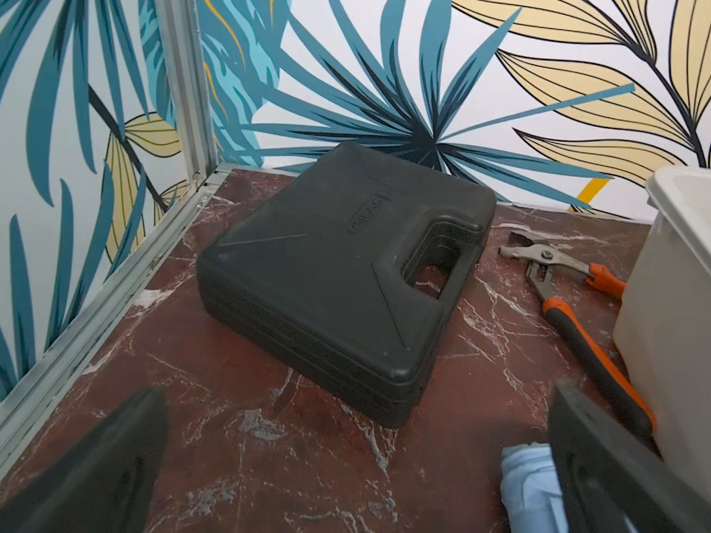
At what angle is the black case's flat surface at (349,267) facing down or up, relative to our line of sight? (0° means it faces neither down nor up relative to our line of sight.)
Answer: 44 deg up
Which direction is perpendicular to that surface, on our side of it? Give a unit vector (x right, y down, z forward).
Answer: x=0.06, y=-0.70, z=-0.71
